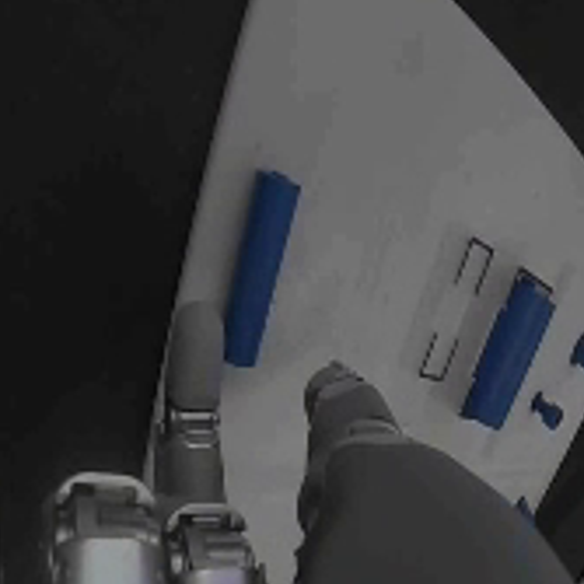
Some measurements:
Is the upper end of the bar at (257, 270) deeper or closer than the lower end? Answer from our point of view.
Closer
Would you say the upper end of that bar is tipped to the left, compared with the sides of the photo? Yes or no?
No
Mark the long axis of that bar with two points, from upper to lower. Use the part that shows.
(279, 173) and (236, 366)
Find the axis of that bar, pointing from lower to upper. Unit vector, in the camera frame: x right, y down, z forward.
x=0.29, y=-0.93, z=-0.21
